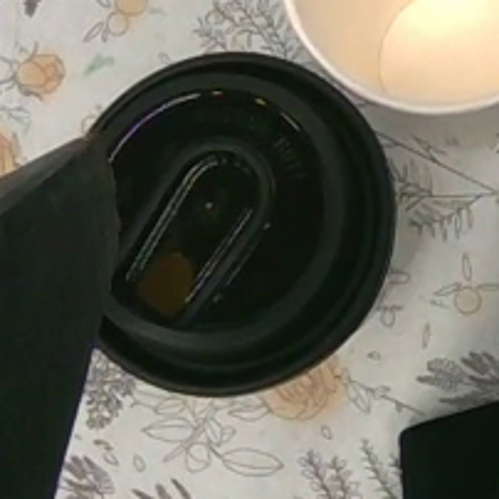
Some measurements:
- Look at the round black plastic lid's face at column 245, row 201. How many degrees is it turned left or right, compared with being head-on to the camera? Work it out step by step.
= Normal (right, down, forward): [-0.23, -0.18, -0.96]
Result: Left by 14°.
